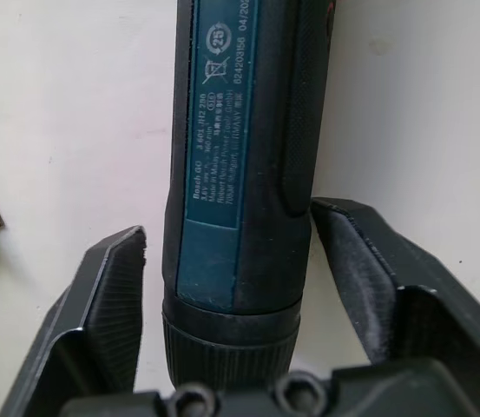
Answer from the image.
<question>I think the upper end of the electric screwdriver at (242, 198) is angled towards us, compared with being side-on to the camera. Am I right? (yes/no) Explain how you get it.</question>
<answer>Ends: upper (255, 0); lower (229, 391)
Axis, lower to upper (right, down, forward): [0.06, -0.97, -0.25]
Result: yes</answer>
